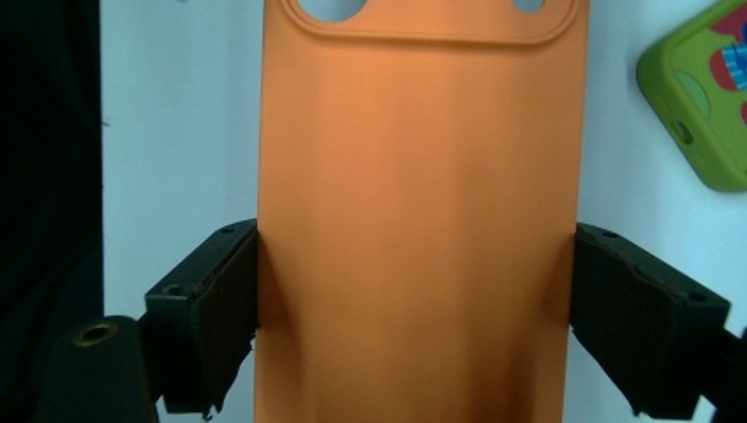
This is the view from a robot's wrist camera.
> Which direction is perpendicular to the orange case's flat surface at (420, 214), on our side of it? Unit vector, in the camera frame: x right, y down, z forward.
(0.02, 0.04, -1.00)
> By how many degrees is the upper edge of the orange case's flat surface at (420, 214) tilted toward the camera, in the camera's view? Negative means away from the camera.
3
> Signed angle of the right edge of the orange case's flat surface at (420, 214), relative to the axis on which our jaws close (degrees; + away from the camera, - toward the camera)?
1
